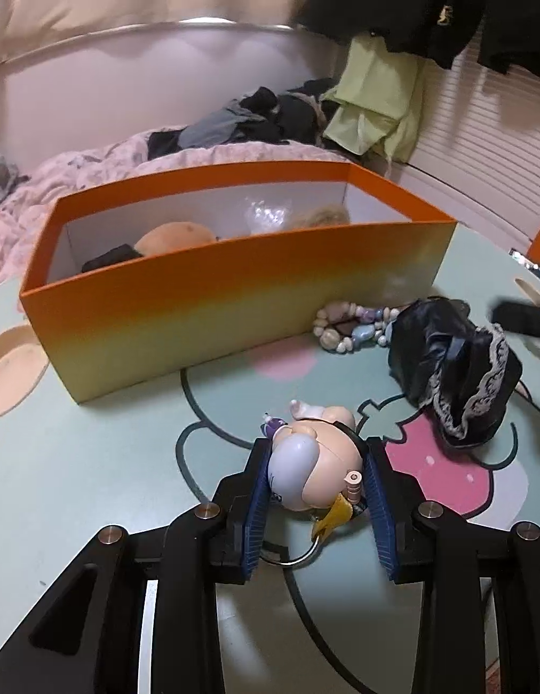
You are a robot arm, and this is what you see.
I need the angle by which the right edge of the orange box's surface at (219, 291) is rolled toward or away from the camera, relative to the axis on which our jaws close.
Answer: 29° away
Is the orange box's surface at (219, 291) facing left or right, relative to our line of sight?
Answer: Right
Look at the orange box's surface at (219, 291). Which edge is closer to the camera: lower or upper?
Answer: Upper
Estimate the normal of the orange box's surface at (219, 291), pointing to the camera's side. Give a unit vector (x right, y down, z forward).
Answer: x=0.40, y=0.68, z=-0.62
